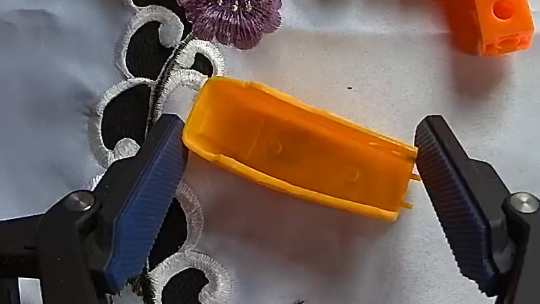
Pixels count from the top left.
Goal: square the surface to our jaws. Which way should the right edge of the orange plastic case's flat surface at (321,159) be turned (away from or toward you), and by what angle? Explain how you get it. Normal (right, down, forward): (-0.03, 0.21, -0.98)
Line between the fingertips: (1.00, 0.01, -0.07)
Result: Turn it 2 degrees toward me.
